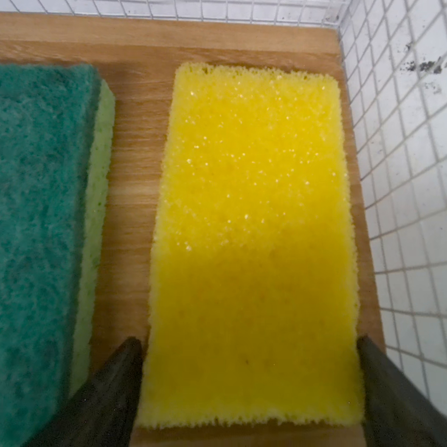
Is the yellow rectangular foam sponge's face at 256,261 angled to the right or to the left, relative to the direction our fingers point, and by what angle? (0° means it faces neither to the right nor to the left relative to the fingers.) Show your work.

Normal (right, down, forward): (0.03, -0.19, -0.98)
Fingers: (0.07, -0.55, 0.83)
Result: 9° to the right

